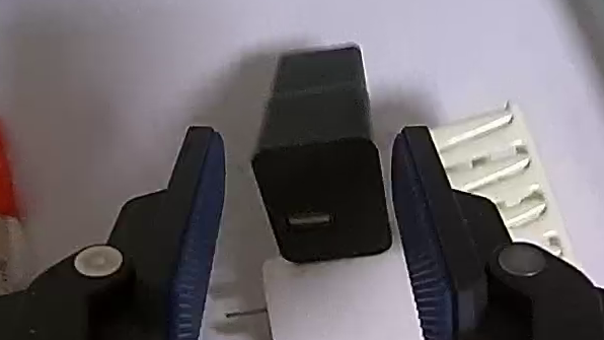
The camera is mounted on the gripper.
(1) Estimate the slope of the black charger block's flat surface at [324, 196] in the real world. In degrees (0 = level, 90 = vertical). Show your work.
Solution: Normal (right, down, forward): [-0.01, 0.62, -0.78]
Up: [-0.17, -0.21, -0.96]
Result: 52 degrees
